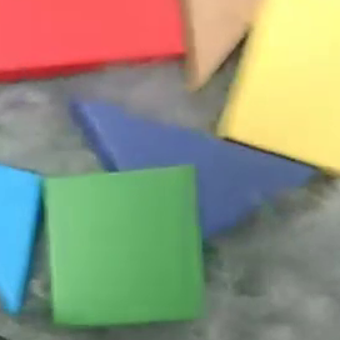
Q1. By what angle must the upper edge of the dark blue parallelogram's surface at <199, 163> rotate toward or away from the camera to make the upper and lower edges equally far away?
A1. turn it 11 degrees toward the camera

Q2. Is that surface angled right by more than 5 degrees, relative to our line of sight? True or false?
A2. true

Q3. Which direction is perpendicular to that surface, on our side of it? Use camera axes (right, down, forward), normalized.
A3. [0.39, -0.17, -0.91]

